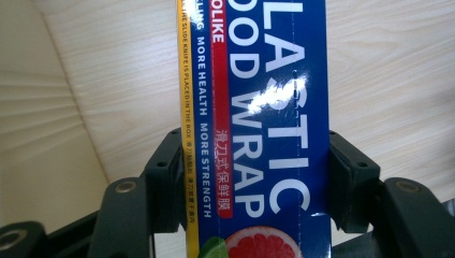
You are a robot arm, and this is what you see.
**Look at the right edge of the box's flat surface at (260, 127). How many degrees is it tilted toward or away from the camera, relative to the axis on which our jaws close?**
Away from the camera by 3 degrees

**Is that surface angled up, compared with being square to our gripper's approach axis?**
Yes

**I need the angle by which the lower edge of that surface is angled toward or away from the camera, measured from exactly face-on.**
Toward the camera by 1 degree

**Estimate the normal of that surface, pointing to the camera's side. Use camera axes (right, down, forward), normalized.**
(0.06, -0.01, -1.00)

